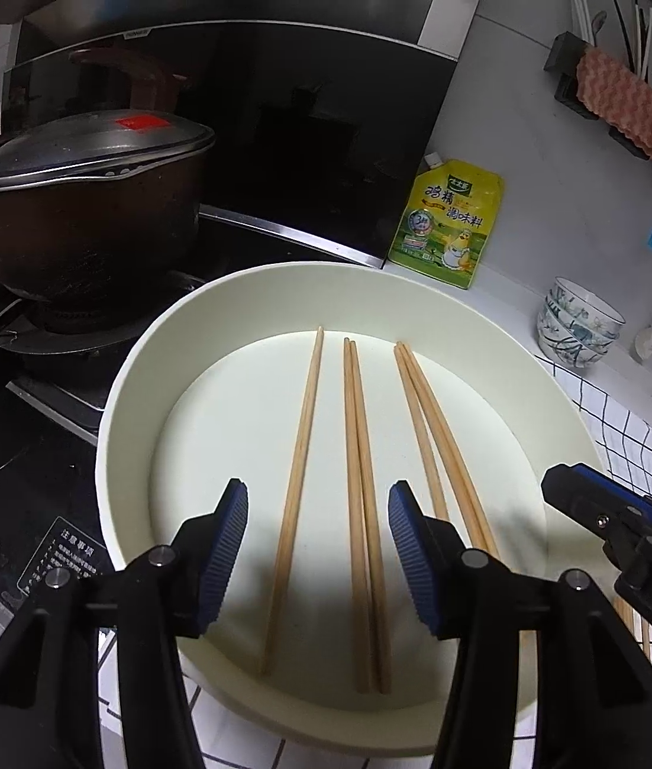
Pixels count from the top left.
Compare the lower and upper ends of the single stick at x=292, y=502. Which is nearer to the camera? lower
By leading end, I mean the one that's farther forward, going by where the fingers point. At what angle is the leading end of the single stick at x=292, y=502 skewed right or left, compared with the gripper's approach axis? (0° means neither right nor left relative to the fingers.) 7 degrees right
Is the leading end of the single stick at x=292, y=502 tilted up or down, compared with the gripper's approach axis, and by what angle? 32 degrees up
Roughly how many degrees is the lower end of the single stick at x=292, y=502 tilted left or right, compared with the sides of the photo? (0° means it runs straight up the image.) 9 degrees left
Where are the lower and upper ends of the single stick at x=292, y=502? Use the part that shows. x=265, y=675 and x=321, y=327
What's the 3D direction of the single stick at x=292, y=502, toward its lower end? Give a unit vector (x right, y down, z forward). (-0.09, 0.71, -0.70)
